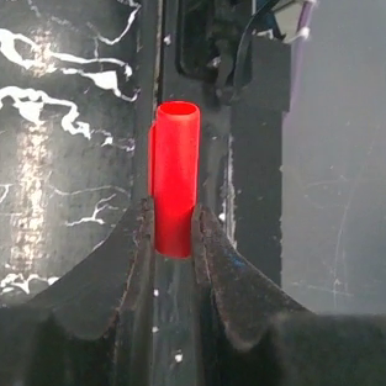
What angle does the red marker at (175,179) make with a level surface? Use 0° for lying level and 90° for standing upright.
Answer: 21 deg
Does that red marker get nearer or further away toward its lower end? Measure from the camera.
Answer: Further away
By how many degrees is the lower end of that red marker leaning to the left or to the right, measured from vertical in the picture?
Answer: Left by 2 deg
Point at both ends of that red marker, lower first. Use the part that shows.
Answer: (172,257) and (178,101)
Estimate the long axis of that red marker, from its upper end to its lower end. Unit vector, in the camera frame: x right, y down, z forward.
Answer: x=-0.05, y=0.95, z=0.32
